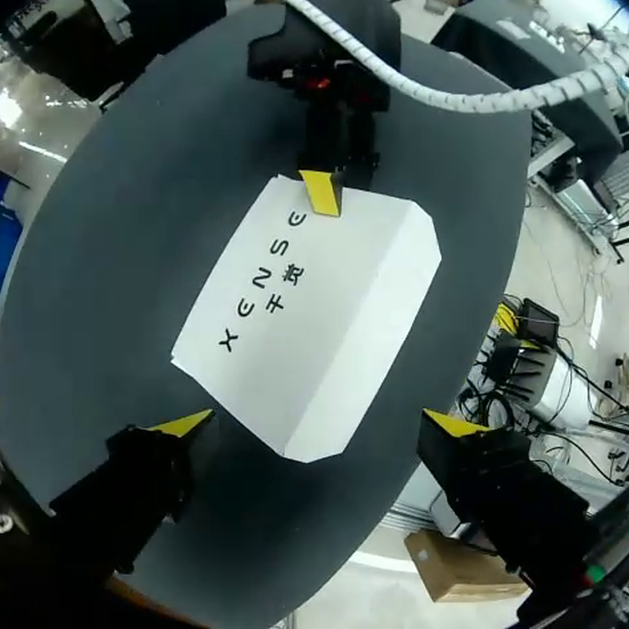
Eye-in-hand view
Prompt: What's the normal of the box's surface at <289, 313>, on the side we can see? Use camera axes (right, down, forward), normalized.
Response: [-0.39, -0.29, -0.87]

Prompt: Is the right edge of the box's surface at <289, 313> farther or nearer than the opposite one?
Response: nearer

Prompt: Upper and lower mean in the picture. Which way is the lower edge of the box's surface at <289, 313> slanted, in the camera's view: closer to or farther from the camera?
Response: closer

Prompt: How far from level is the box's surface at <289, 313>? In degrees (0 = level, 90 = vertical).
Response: 27 degrees

